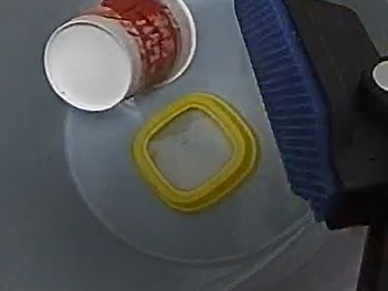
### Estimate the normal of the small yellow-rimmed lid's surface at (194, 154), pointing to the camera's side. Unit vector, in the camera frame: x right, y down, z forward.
[-0.20, -0.11, -0.97]

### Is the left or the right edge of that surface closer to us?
the right edge

